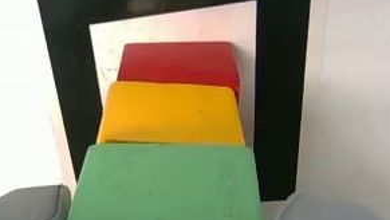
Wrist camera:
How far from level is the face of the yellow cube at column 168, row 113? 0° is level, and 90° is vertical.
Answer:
87 degrees
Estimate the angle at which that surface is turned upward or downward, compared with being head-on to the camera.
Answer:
upward by 62 degrees
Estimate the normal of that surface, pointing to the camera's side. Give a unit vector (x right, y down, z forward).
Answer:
x=0.08, y=-0.88, z=-0.46
